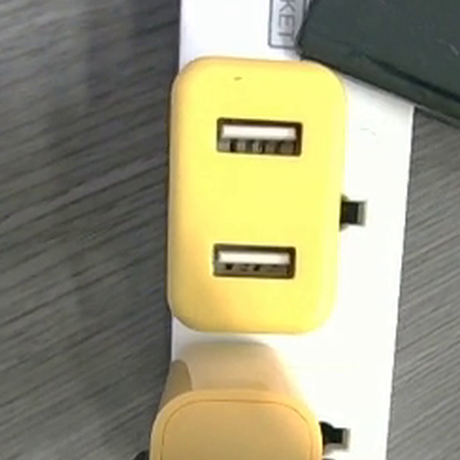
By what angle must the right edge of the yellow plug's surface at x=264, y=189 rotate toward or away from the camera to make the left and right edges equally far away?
turn it toward the camera by 6 degrees
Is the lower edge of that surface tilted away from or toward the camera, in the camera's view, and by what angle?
0 degrees
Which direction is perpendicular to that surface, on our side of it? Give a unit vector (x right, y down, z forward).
x=0.06, y=0.06, z=-1.00
